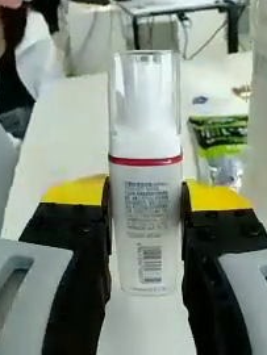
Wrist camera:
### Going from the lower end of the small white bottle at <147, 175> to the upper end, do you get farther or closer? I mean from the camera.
Closer.

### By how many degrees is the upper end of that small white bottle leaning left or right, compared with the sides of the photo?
Left by 1 degree.

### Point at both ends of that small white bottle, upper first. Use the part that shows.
<145, 51> and <149, 295>

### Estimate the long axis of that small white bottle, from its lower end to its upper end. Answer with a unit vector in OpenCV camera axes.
[-0.02, -0.92, -0.39]

